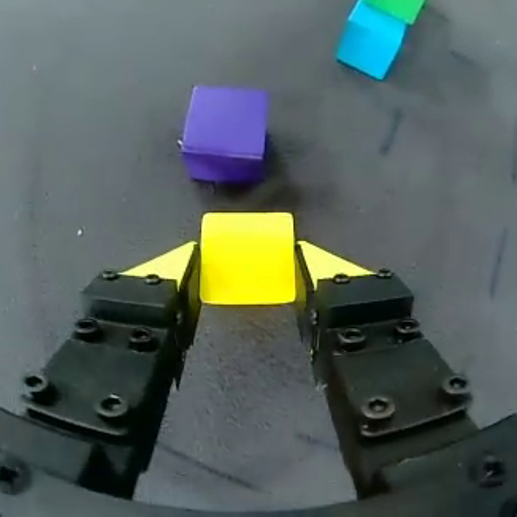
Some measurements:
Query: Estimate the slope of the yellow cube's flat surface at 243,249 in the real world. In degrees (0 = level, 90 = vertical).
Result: 6°
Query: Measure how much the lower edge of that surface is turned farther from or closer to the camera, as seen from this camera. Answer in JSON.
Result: {"direction": "closer", "degrees": 16}
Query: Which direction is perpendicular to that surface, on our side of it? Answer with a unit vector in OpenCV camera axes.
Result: [0.03, -0.26, -0.97]
